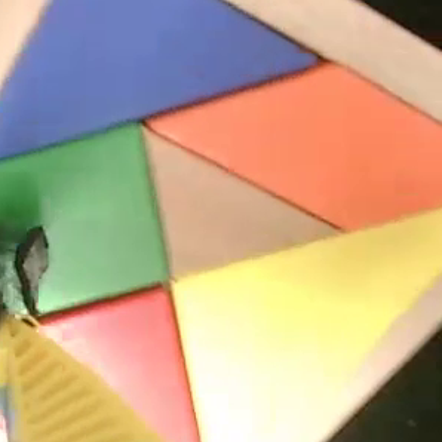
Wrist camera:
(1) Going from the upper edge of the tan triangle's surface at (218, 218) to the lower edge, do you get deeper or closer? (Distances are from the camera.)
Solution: Deeper
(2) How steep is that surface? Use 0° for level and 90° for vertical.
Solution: 2°
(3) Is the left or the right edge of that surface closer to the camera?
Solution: The left edge
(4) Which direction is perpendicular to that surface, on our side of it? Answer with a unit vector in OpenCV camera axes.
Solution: [0.34, 0.45, -0.82]
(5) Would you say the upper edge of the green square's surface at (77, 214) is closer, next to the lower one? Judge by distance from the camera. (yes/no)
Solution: Yes
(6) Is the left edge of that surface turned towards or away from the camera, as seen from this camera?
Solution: Towards the camera
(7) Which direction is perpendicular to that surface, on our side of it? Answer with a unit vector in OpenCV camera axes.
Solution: [0.33, 0.46, -0.82]
